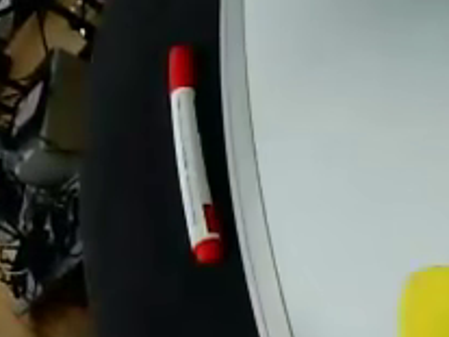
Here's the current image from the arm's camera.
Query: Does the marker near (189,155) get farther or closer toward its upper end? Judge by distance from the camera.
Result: farther
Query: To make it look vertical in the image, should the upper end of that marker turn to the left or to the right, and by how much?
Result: turn it 9° right
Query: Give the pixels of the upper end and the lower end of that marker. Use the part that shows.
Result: (178,45) and (211,263)
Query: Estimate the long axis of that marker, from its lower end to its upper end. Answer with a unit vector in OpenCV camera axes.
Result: (-0.21, -0.83, 0.51)
